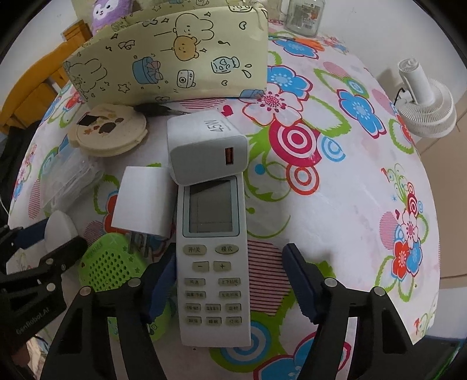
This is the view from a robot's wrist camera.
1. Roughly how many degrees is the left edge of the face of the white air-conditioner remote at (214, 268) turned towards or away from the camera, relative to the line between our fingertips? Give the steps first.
Normal (right, down, forward): [0.00, -0.37, -0.93]
Line between the fingertips: [1.00, 0.00, 0.01]
Result: 0°
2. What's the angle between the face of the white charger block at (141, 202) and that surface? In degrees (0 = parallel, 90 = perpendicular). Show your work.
Normal (right, down, forward): [0.01, -0.35, -0.94]
Other normal: [0.00, -0.37, -0.93]
Result: 2°
